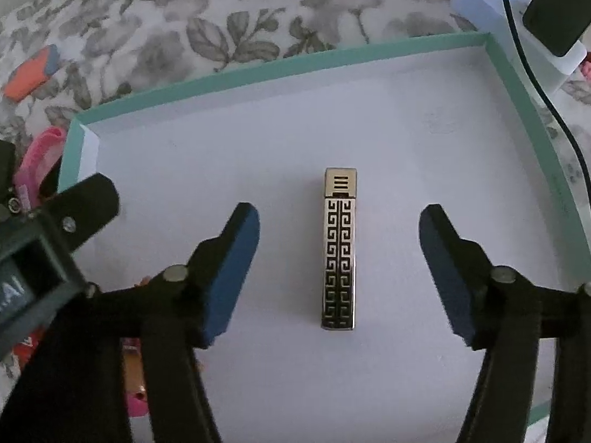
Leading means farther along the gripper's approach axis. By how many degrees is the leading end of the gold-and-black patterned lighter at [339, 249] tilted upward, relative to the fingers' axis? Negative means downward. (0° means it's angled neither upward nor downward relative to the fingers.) 52
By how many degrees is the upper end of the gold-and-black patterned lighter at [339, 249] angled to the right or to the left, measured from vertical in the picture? 0 degrees
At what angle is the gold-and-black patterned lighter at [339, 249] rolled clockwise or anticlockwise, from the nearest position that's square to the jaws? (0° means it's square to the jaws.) 0 degrees
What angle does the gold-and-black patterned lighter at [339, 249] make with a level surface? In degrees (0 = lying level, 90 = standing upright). 5 degrees
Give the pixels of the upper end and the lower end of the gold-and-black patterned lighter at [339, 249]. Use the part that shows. [339, 168] and [339, 329]
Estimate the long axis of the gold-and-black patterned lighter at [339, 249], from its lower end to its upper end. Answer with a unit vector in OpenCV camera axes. [0.03, -1.00, 0.10]
